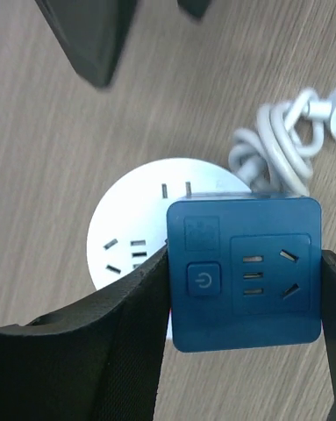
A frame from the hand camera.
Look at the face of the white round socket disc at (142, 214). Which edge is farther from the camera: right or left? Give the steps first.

Normal (right, down, forward): x=-0.18, y=0.06, z=-0.98
Result: Left

